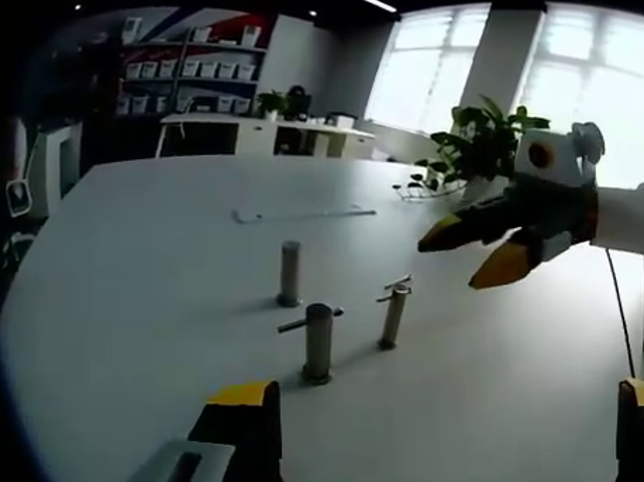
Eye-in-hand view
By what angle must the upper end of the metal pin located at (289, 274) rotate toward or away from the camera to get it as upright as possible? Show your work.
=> Ends: upper (292, 242); lower (288, 306)
Axis, lower to upper (right, down, forward): [0.12, -0.91, -0.41]
Up: [0.12, -0.90, -0.41]
Result: 0 degrees
